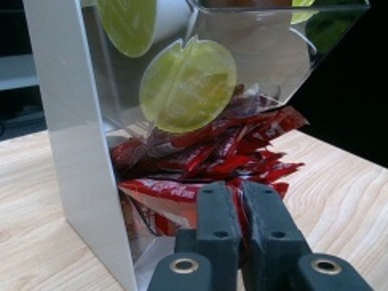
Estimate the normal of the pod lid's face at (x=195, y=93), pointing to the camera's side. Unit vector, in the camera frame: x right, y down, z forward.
(0.49, 0.71, -0.51)

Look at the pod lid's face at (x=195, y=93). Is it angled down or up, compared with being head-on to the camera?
Down

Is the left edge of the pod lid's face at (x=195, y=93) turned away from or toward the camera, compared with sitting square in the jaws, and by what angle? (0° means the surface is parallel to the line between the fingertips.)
Toward by 30 degrees

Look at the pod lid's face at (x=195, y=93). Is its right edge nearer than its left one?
No

